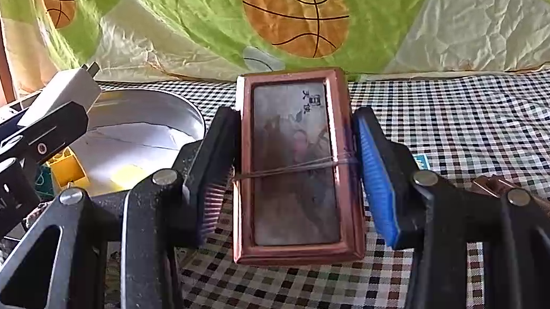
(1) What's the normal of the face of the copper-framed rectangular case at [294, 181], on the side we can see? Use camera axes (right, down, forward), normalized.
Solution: [-0.18, -0.25, -0.95]
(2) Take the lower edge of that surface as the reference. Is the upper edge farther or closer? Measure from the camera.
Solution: Farther
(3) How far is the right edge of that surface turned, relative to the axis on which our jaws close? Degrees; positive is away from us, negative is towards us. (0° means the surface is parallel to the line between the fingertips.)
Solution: -8
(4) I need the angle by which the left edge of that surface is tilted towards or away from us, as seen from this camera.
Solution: Away by 7°
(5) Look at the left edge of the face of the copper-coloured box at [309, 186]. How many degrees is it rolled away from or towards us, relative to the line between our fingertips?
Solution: Away by 8°
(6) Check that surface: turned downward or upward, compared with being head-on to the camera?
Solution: Up
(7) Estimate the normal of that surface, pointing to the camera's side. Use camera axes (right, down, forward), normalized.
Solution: [-0.18, -0.25, -0.95]
